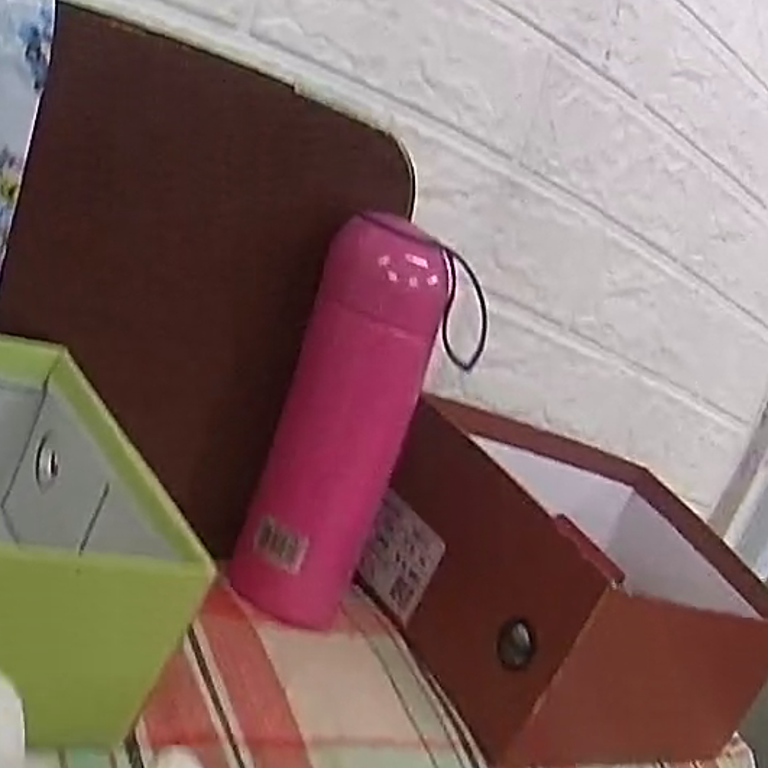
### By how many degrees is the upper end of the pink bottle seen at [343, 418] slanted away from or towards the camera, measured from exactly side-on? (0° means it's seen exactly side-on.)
14 deg towards

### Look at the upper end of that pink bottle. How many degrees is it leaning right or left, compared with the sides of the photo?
18 deg right

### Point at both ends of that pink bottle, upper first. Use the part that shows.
[400, 218] and [271, 614]

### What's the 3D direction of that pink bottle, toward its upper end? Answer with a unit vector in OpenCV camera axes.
[0.35, -0.92, -0.19]

